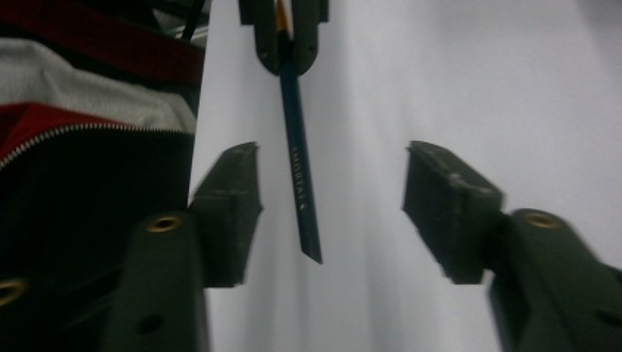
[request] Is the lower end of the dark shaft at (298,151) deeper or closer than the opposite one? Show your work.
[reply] Ends: lower (312,264); upper (283,32)
Axis, upper to lower (right, down, forward): (0.12, 0.82, -0.56)
Result: closer
